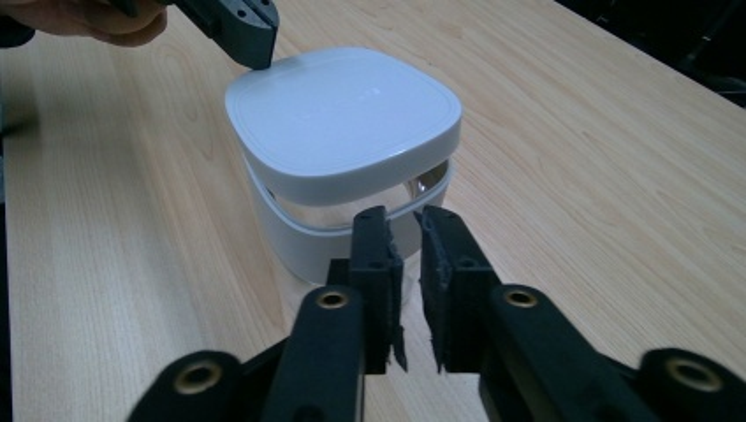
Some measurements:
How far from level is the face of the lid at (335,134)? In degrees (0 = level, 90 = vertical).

2 deg

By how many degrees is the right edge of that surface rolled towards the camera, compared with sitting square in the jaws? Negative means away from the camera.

-3

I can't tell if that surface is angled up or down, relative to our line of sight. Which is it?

up

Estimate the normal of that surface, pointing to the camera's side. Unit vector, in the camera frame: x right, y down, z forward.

x=0.06, y=-0.59, z=-0.81

